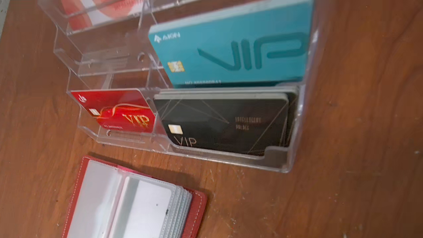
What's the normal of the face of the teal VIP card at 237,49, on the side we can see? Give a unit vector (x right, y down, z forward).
(-0.29, 0.79, -0.54)

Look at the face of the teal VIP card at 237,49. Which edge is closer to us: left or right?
Right

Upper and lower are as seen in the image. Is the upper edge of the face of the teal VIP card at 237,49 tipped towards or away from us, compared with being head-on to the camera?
Towards

